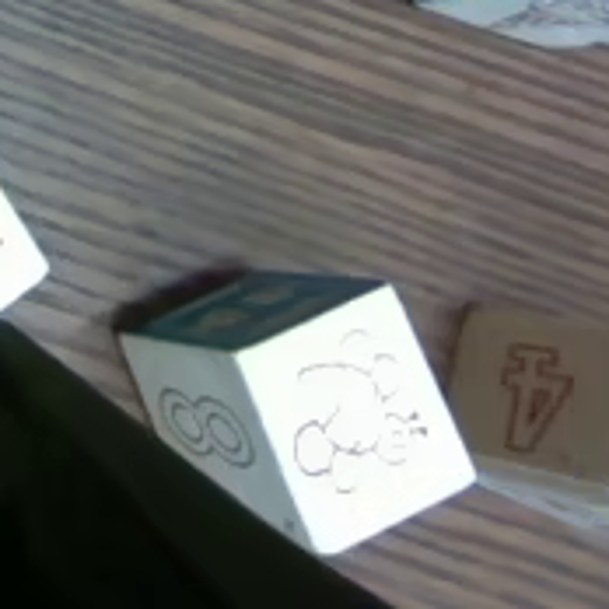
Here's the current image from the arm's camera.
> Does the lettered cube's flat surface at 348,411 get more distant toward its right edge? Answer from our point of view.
yes
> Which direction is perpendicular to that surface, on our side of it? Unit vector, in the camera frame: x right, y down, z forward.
[0.64, 0.02, -0.77]
